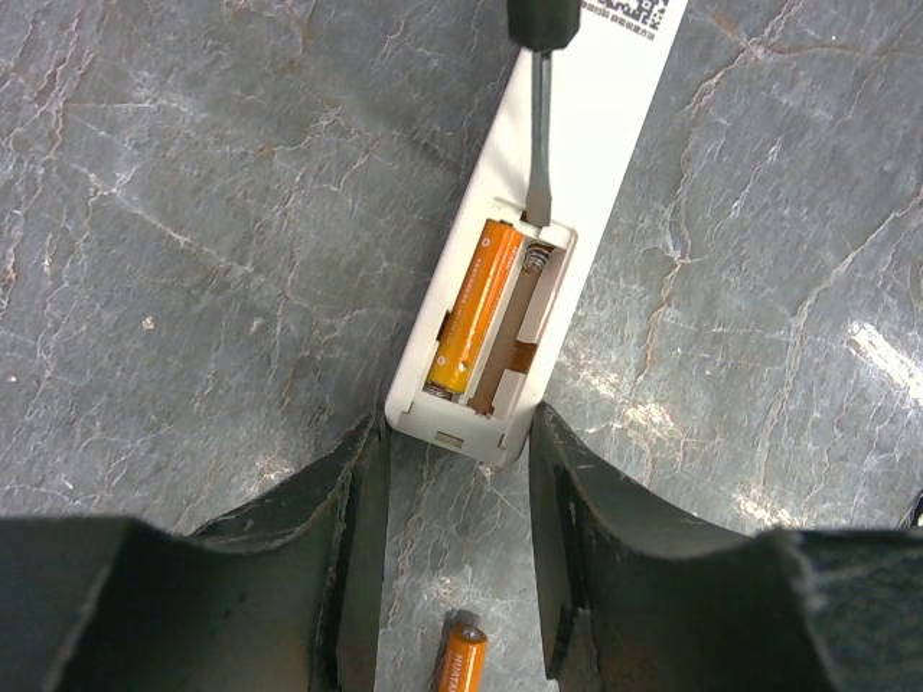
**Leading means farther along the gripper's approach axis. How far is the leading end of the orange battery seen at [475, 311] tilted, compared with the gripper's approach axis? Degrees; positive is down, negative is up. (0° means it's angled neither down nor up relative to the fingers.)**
-41

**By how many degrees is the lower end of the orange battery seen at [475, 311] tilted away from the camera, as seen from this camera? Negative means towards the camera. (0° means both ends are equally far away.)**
-3

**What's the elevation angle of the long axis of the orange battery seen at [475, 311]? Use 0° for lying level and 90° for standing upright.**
3 deg

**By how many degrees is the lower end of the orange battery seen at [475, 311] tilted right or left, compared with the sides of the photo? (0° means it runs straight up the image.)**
Left by 22 deg

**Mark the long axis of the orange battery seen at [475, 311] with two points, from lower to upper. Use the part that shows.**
[441, 396] and [509, 225]

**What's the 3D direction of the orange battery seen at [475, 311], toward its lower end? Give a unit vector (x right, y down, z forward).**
[-0.37, 0.93, 0.01]

